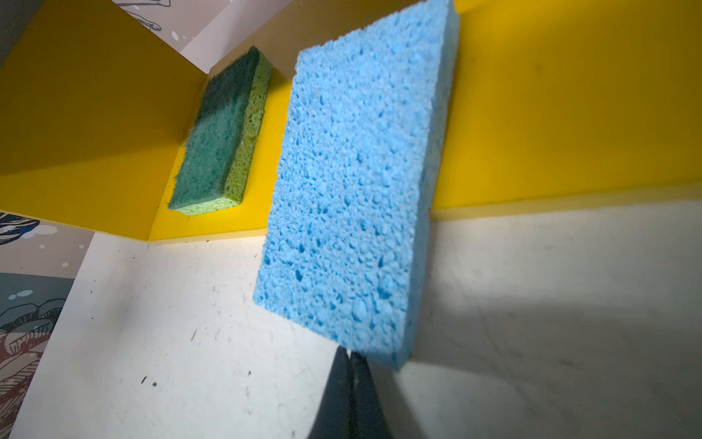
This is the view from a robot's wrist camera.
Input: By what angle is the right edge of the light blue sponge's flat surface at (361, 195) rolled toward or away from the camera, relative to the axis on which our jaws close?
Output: 32° toward.
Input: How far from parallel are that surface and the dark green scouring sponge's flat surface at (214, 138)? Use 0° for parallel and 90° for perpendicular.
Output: 6°.
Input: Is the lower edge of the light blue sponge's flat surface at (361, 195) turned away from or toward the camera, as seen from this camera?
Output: Toward.
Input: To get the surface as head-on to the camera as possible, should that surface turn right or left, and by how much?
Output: Turn it 31° right.
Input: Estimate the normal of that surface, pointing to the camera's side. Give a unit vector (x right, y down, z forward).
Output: [-0.53, -0.20, -0.83]
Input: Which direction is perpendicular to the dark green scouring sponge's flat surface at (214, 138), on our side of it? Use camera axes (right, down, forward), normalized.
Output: [-0.53, -0.29, -0.80]
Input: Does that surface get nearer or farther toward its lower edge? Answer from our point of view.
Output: Nearer.
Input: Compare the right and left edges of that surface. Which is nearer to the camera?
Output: Right.
